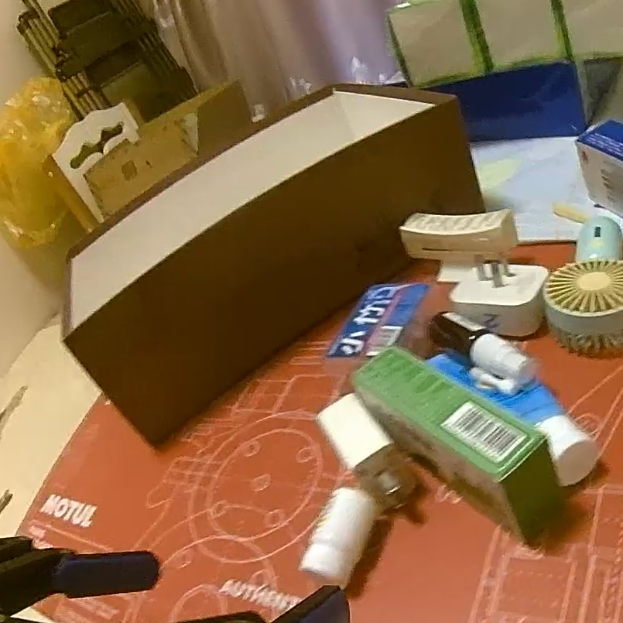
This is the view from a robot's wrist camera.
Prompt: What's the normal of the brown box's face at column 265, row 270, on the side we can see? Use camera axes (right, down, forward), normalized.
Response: x=0.37, y=0.36, z=-0.86

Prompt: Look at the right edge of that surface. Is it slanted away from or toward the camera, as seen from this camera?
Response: away

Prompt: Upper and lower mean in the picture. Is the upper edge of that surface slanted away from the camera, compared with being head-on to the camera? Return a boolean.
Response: false

